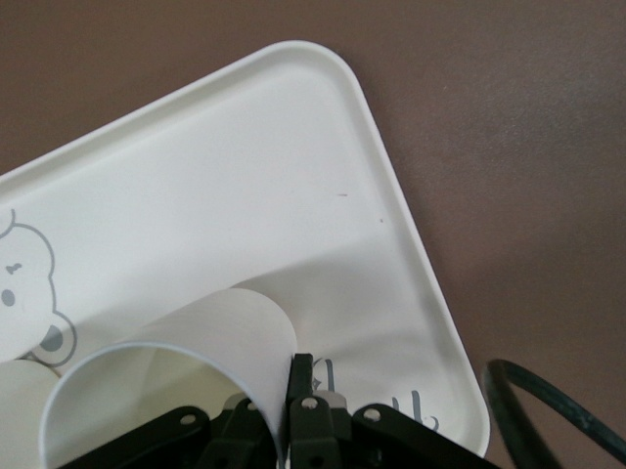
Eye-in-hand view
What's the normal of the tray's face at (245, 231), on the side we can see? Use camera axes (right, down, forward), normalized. [-0.13, 0.05, -0.99]
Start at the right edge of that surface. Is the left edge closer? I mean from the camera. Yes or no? No.
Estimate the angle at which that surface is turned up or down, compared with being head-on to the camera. 3 degrees down.
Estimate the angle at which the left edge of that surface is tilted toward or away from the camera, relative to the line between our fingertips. 8 degrees away from the camera.
